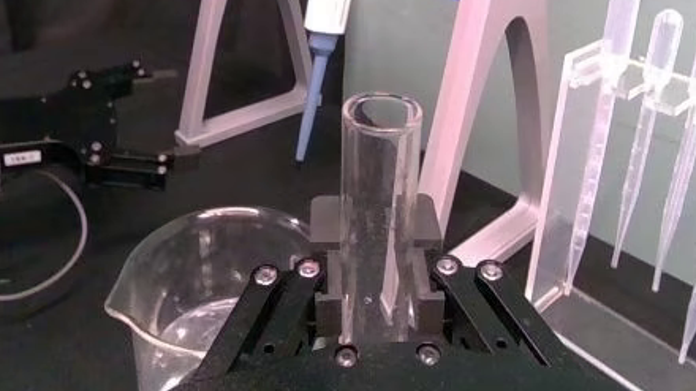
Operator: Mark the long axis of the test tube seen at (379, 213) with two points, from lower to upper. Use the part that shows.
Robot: (372, 347) and (385, 93)
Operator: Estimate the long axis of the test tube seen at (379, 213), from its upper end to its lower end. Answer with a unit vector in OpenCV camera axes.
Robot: (-0.04, 0.87, 0.49)
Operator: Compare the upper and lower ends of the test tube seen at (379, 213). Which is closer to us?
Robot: Upper.
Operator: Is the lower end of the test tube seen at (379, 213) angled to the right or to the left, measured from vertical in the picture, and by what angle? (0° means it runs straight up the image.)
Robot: Left by 3 degrees.
